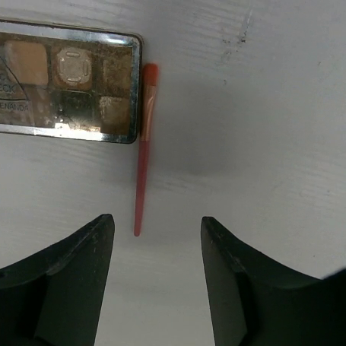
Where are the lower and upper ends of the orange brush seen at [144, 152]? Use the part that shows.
[136, 236] and [152, 63]
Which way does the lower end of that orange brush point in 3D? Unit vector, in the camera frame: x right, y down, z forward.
(-0.13, 0.88, 0.46)
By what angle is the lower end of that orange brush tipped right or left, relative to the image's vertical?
left by 5°
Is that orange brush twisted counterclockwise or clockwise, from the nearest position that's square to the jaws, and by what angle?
clockwise by 7°
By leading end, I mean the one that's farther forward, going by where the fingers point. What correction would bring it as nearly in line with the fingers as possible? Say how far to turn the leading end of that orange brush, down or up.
turn it down by 70°
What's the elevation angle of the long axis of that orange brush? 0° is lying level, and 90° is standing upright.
2°
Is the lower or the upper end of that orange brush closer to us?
the upper end
